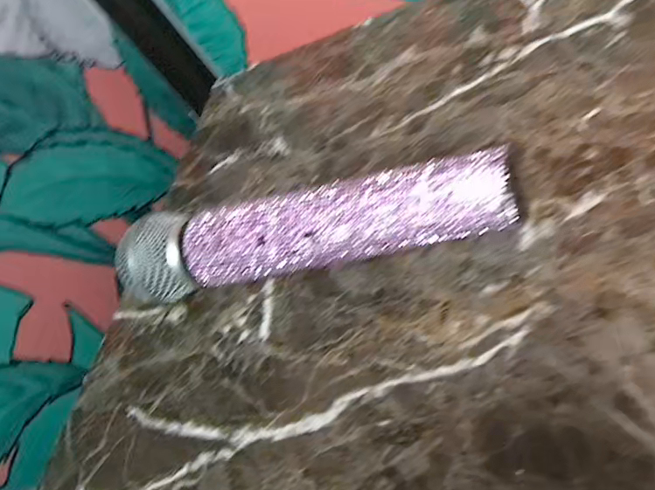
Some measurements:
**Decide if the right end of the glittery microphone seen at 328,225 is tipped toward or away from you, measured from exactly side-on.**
Toward me

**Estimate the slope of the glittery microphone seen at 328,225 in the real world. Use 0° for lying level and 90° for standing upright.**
2 deg

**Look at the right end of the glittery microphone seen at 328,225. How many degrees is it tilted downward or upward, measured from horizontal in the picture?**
13 deg upward

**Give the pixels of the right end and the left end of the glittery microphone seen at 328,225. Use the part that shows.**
516,183 and 118,273

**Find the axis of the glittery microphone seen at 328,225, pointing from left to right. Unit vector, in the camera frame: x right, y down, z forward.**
x=0.84, y=-0.17, z=-0.51

